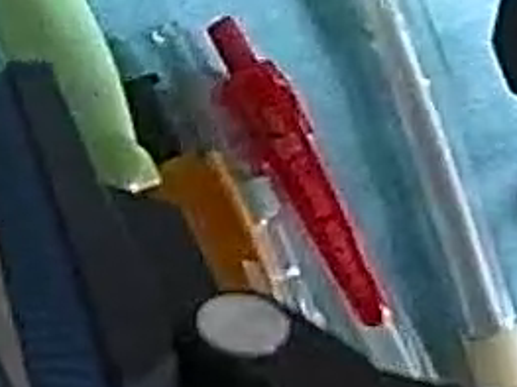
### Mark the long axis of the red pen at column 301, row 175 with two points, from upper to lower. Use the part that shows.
column 215, row 20 and column 382, row 330

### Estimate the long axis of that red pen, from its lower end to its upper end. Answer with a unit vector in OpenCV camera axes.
x=-0.48, y=-0.88, z=0.01

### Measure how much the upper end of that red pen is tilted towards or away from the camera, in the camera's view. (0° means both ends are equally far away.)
0 deg

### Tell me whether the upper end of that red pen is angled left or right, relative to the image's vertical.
Left

